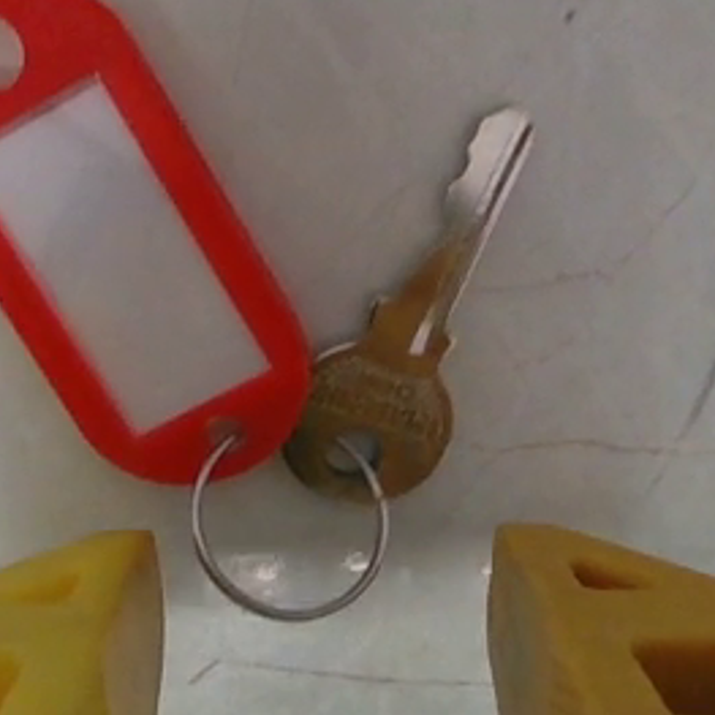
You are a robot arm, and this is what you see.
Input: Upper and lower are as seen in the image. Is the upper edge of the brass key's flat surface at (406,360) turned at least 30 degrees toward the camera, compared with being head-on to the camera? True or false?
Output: False.
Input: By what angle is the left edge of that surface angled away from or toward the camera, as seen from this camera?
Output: Toward the camera by 8 degrees.
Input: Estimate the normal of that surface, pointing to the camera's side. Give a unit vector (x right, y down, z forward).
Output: x=0.09, y=0.31, z=-0.95
